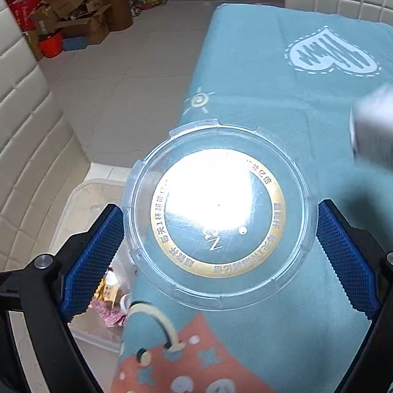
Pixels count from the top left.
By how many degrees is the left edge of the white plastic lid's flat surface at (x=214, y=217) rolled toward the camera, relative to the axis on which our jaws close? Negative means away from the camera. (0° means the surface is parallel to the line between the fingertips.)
-1
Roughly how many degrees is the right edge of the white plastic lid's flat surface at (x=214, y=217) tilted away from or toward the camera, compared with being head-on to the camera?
1° toward
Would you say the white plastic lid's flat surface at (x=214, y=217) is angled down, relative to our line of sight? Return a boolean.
false
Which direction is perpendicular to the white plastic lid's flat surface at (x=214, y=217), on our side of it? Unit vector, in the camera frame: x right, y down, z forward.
x=-0.08, y=-0.24, z=-0.97
